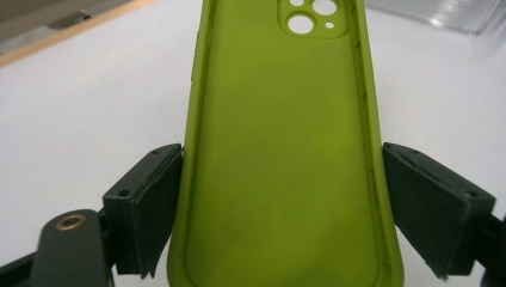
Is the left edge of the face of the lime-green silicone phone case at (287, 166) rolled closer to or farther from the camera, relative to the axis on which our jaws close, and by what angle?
farther by 1°

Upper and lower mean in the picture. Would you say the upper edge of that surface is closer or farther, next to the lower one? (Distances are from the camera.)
farther

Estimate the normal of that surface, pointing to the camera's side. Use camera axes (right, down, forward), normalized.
[-0.02, -0.35, -0.94]

